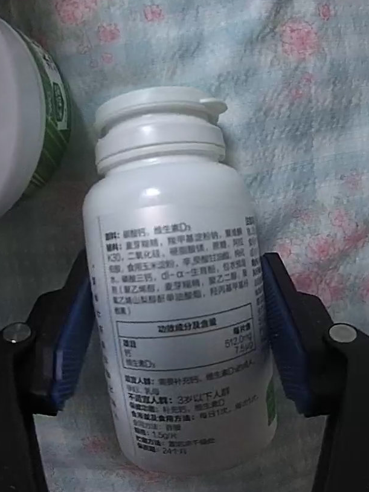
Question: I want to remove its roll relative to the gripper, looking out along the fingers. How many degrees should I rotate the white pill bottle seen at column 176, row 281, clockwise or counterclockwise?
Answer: Turn it clockwise by 7°

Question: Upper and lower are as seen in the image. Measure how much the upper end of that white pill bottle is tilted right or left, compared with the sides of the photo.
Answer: Left by 6°

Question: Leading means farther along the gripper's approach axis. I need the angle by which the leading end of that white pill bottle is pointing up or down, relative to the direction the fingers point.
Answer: Up by 63°

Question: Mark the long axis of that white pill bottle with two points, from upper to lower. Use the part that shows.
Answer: column 157, row 86 and column 198, row 472

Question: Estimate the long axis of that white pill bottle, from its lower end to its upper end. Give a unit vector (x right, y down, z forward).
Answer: (-0.11, -0.99, 0.00)

